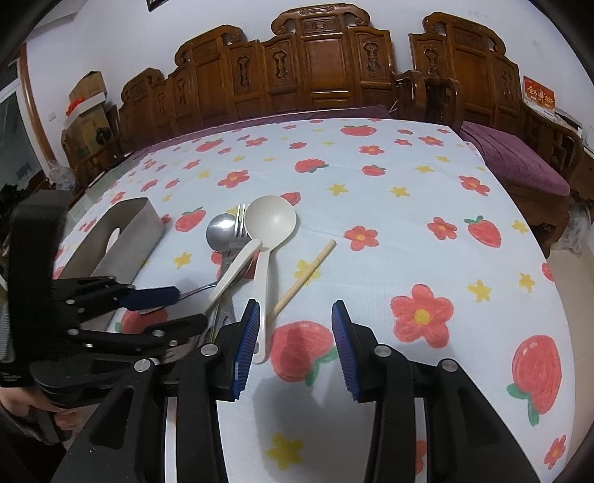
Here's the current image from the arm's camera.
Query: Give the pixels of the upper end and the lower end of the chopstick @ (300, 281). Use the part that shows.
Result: (335, 240) and (265, 321)
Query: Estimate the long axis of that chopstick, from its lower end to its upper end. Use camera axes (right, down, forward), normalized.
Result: [0.61, -0.64, 0.46]
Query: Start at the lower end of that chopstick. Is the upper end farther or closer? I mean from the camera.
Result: farther
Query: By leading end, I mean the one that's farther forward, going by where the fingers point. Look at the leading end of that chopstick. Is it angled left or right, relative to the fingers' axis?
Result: right
